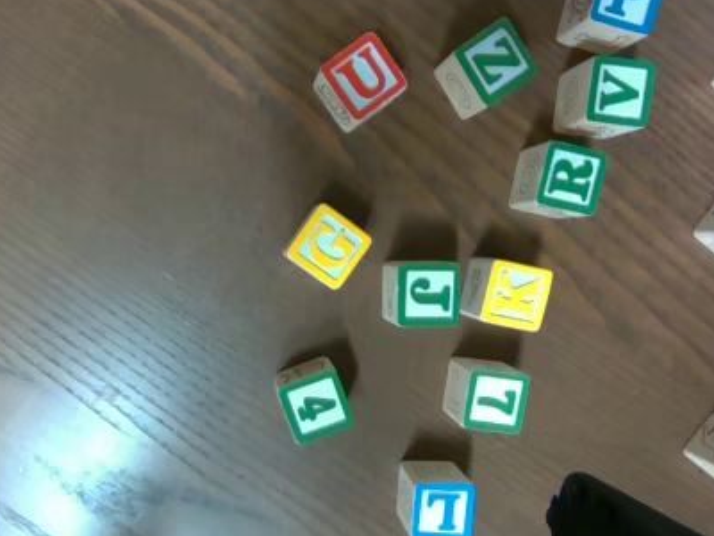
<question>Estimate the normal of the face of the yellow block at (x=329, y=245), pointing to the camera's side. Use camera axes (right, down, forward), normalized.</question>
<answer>[0.19, 0.07, -0.98]</answer>
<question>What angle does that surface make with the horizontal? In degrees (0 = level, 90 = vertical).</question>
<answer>1 deg.</answer>
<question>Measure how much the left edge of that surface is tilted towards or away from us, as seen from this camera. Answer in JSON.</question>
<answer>{"direction": "towards", "degrees": 8}</answer>
